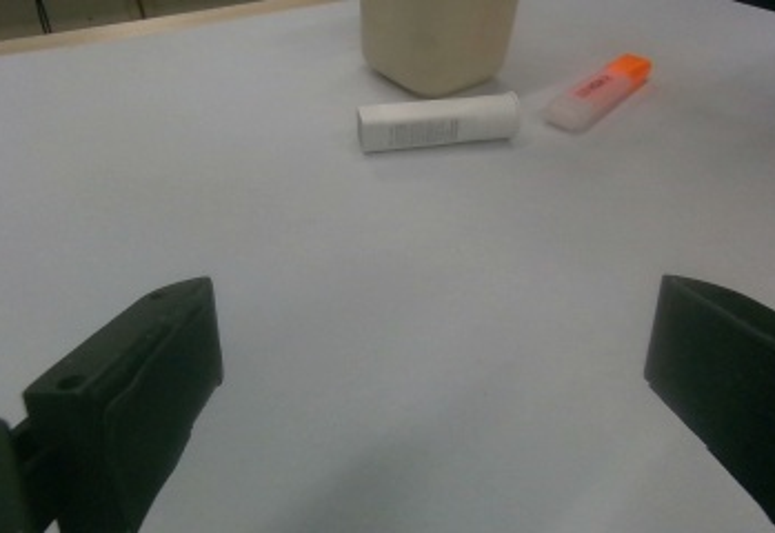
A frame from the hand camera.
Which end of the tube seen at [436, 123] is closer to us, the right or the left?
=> left
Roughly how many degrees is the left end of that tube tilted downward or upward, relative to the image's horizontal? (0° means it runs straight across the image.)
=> 7° down
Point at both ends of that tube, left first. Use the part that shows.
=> [357, 133] and [519, 113]
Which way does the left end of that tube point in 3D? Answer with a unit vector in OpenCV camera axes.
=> [-0.98, 0.16, -0.13]
